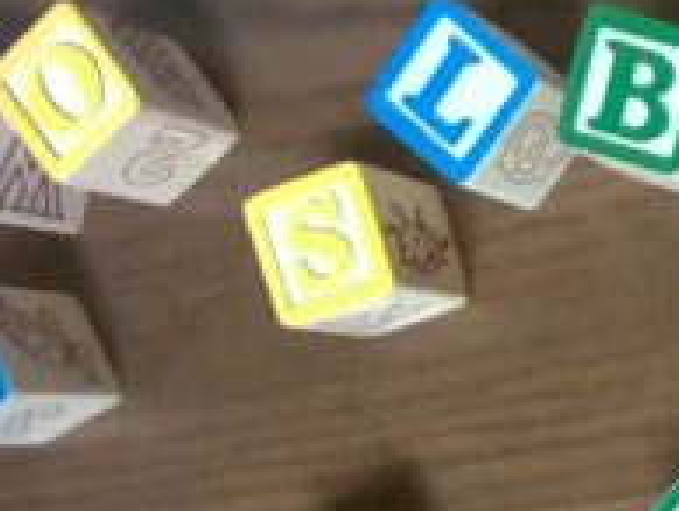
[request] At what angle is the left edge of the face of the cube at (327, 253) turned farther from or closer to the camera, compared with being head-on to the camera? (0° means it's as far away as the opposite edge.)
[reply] 38° farther
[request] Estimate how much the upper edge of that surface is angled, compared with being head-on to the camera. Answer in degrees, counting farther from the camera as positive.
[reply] 7
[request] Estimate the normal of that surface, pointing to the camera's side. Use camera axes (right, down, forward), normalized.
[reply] x=-0.60, y=-0.09, z=-0.79
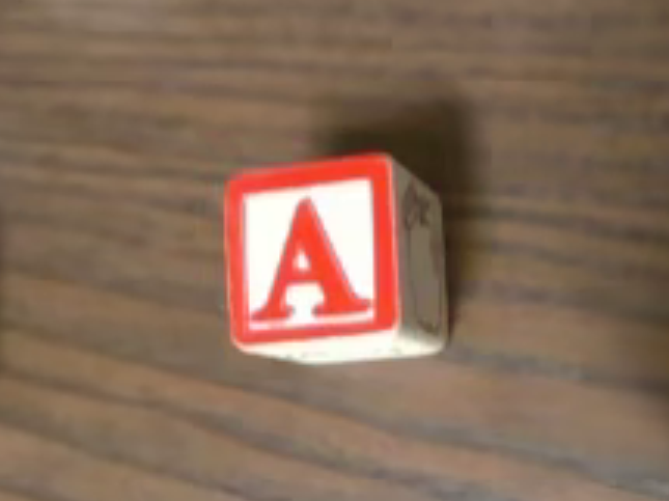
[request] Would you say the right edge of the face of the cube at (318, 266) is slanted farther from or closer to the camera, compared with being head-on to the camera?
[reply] closer
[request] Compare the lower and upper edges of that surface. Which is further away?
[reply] upper
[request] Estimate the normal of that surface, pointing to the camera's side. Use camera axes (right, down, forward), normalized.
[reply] x=-0.38, y=-0.18, z=-0.91
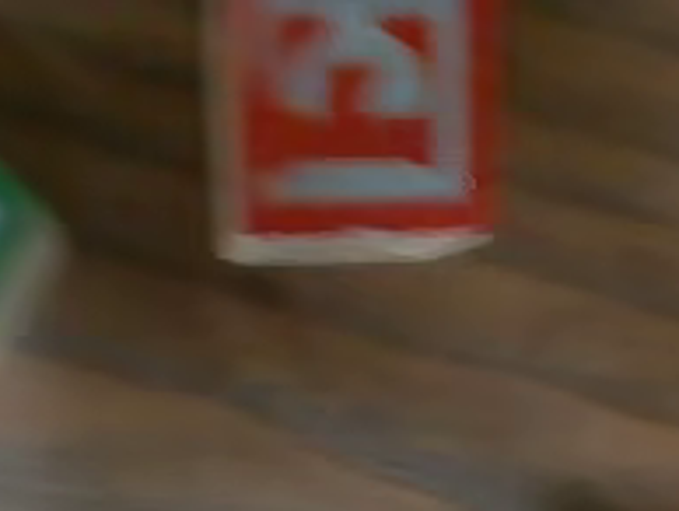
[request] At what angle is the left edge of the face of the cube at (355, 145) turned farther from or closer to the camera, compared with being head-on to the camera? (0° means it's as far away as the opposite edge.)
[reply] 8° closer
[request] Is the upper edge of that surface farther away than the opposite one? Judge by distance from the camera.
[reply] yes
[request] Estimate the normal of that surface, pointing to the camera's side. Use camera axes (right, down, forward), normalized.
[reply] x=0.13, y=-0.10, z=-0.99
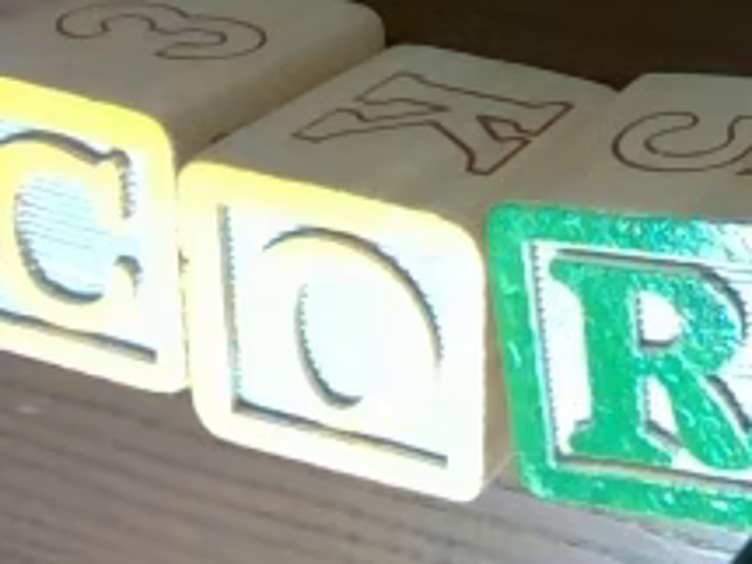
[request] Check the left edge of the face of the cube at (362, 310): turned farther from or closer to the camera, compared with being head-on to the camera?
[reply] farther
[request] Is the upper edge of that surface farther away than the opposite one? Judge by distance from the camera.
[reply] no
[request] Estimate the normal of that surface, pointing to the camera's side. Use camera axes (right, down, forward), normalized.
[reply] x=-0.57, y=0.48, z=-0.67
